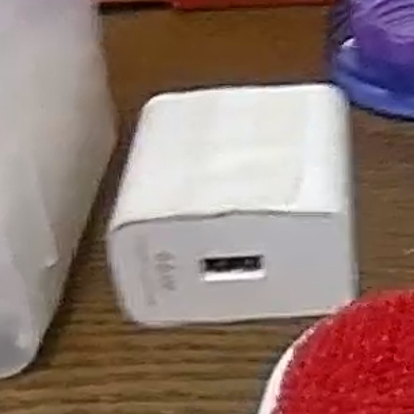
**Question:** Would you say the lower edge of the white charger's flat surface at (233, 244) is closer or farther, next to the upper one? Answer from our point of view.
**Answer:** farther

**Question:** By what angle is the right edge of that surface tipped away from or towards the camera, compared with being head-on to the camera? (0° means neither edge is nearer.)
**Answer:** 5 degrees towards

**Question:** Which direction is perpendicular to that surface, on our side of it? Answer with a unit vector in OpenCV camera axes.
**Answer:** [-0.10, 0.49, -0.86]

